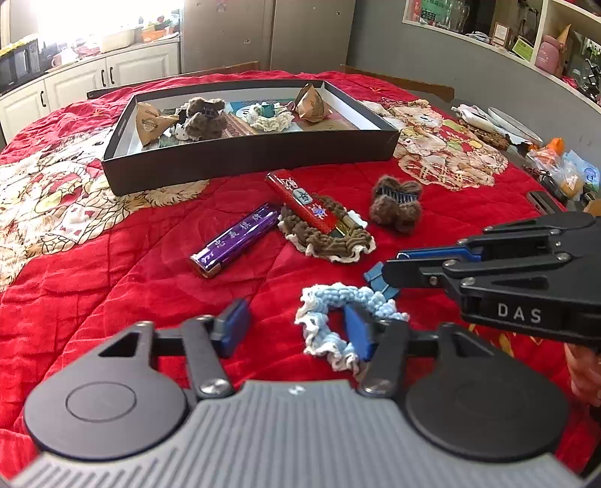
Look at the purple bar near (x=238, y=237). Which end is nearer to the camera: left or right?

The left end

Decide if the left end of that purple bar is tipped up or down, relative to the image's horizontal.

Down

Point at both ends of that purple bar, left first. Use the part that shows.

(x=199, y=270) and (x=278, y=205)

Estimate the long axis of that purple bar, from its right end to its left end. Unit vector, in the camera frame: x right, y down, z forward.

[-0.56, 0.56, -0.61]

